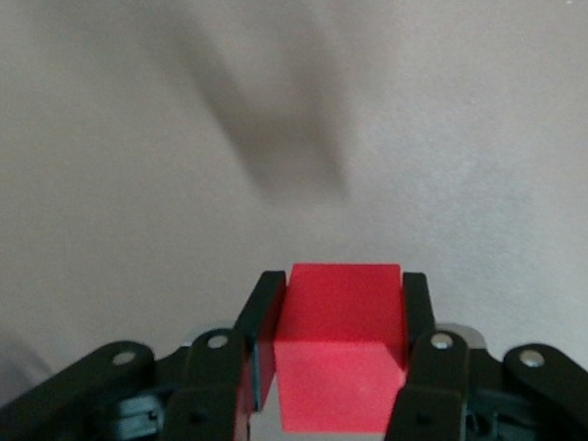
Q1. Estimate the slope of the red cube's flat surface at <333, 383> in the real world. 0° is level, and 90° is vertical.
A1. 5 deg

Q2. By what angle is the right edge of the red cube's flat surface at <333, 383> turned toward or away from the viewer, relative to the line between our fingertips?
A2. 1 deg toward

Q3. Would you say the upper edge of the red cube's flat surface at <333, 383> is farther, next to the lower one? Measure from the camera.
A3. No

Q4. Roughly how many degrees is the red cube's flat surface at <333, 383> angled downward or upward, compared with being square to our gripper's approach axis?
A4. 12 deg down

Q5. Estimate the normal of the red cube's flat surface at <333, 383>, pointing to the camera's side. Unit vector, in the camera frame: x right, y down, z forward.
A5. (-0.16, 0.45, -0.88)

